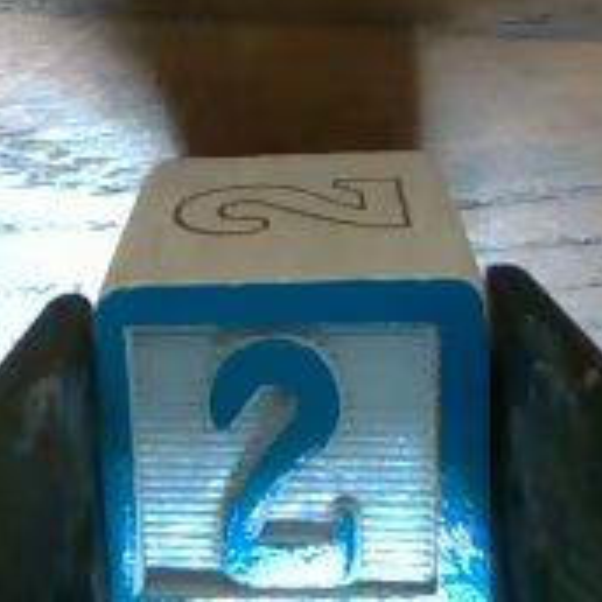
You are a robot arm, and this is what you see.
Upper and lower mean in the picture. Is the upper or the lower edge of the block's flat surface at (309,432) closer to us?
Upper
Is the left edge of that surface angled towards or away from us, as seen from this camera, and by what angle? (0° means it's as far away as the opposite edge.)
0°
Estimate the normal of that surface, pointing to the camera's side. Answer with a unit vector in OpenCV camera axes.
(0.00, 0.29, -0.96)
